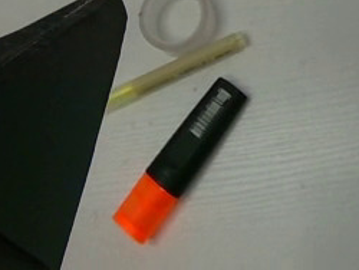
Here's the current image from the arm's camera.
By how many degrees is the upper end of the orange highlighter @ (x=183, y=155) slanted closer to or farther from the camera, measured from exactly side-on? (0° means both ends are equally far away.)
6 deg closer

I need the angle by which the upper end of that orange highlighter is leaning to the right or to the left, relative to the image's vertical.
36 deg right

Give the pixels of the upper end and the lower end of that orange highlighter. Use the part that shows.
(x=233, y=85) and (x=128, y=232)

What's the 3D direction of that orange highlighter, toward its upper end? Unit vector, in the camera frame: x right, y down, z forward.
[0.60, -0.80, -0.08]

